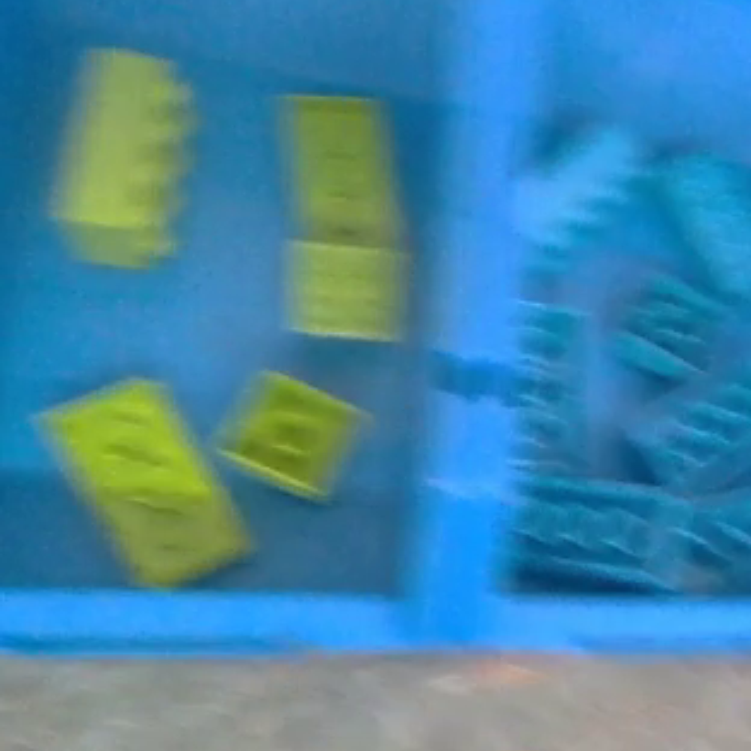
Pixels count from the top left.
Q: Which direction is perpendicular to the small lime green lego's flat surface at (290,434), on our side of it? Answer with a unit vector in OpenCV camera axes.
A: x=0.06, y=-0.20, z=-0.98
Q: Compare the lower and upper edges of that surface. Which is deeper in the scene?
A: The upper edge
